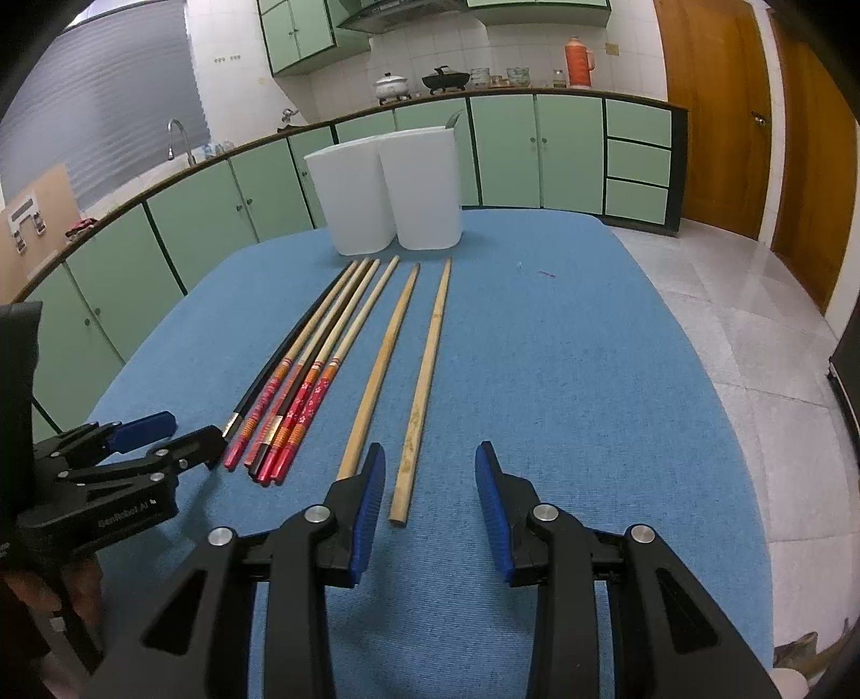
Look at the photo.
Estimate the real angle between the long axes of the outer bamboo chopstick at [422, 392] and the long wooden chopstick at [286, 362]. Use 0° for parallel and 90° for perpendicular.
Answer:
3°
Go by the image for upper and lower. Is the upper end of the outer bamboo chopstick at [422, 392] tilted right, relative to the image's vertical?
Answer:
yes
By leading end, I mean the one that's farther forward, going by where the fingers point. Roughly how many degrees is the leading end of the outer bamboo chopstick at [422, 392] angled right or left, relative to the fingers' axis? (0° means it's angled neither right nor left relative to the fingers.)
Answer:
right by 8°
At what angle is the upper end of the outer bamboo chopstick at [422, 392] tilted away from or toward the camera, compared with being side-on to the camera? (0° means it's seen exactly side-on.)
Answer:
away from the camera by 51°
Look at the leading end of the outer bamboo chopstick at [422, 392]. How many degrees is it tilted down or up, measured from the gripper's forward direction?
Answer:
up by 29°
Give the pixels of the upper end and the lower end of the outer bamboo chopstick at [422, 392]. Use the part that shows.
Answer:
[448, 257] and [396, 525]
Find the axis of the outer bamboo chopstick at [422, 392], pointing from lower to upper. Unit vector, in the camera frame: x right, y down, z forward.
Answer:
x=0.13, y=-0.65, z=0.75
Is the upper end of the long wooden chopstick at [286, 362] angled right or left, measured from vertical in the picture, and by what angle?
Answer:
right by 32°
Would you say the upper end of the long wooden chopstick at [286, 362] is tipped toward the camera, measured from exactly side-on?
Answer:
no
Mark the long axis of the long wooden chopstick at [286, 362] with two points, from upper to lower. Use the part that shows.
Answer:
[355, 262] and [226, 467]
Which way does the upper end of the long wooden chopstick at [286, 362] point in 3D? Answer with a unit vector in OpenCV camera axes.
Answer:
x=0.18, y=-0.66, z=0.73
